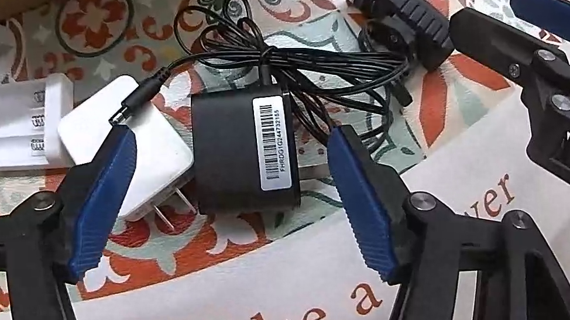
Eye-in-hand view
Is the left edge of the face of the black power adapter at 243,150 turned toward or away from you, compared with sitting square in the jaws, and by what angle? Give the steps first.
Normal (right, down, forward): [0.07, -0.06, -1.00]
Line between the fingertips: [0.99, -0.02, 0.16]
Result: 5 degrees away
